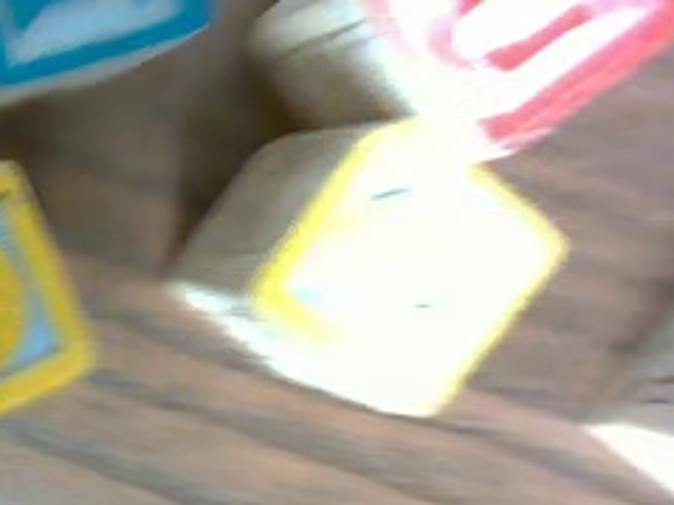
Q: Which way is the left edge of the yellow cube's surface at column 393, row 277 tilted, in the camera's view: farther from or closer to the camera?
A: closer to the camera
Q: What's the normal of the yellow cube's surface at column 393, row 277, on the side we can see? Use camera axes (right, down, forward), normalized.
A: x=0.48, y=0.07, z=-0.88
